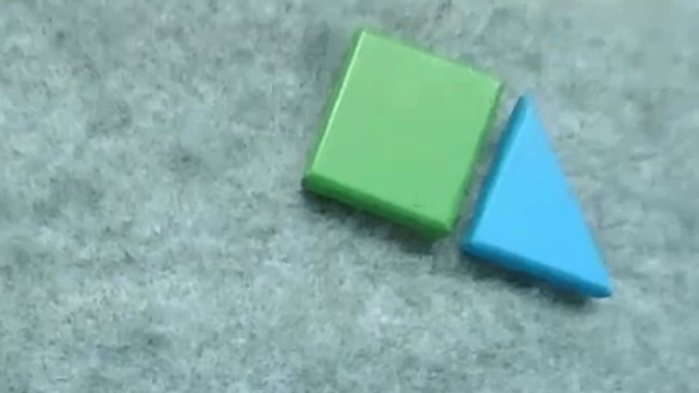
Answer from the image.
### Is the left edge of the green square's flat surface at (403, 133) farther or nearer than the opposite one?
Nearer.

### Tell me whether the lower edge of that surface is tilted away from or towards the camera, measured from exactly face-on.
Towards the camera.

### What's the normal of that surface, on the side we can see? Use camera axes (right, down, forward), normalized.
[0.17, -0.30, -0.94]

